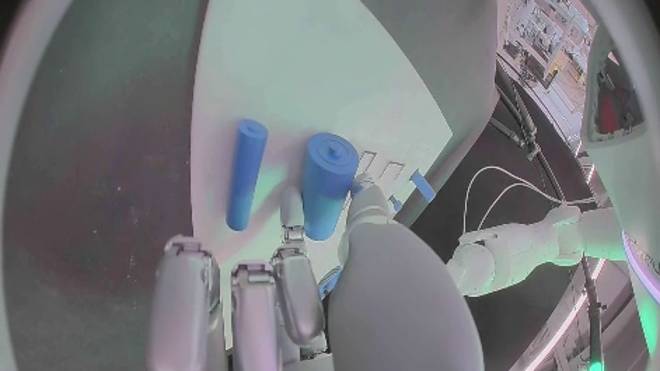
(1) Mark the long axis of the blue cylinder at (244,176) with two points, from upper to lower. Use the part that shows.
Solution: (255,122) and (235,230)
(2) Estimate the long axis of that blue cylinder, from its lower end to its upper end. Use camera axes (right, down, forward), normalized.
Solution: (0.46, -0.77, -0.45)
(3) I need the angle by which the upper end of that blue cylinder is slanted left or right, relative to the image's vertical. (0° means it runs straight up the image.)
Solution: 11 deg right
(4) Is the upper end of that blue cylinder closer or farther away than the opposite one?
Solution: closer
